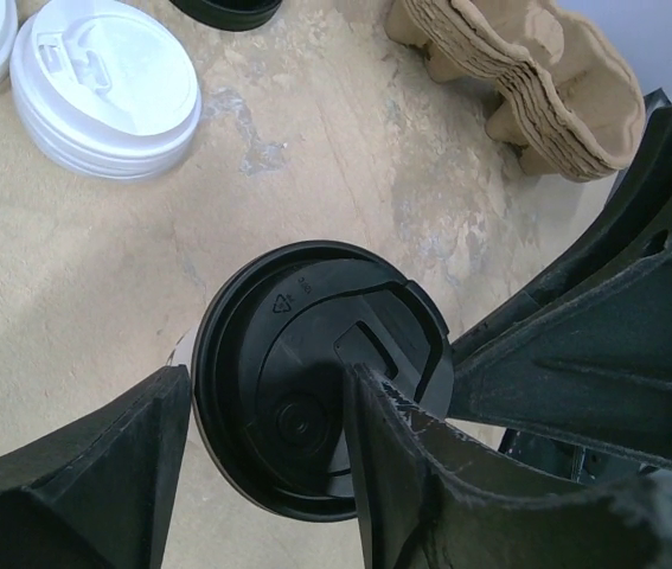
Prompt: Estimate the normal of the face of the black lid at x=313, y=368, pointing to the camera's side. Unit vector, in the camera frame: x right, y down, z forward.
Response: (0.38, -0.18, -0.91)

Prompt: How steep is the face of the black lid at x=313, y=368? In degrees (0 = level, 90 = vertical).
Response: 10 degrees

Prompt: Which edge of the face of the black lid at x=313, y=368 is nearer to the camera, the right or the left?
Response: left

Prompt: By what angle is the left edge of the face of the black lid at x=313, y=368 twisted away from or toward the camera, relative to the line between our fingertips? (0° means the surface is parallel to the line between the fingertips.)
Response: 17 degrees toward

